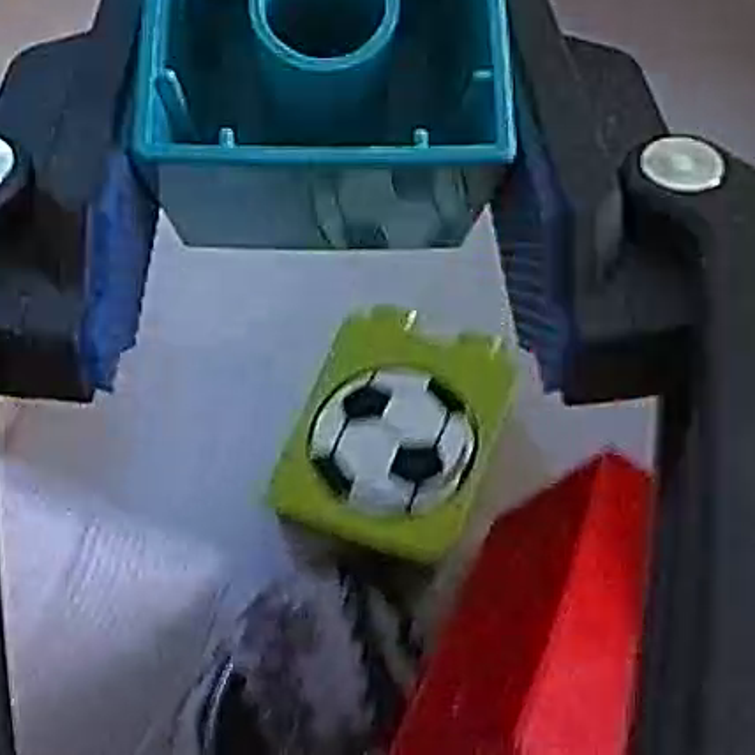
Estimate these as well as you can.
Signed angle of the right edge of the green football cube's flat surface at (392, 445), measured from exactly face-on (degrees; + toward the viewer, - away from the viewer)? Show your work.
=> Normal (right, down, forward): [-0.02, -0.25, -0.97]
Result: 1
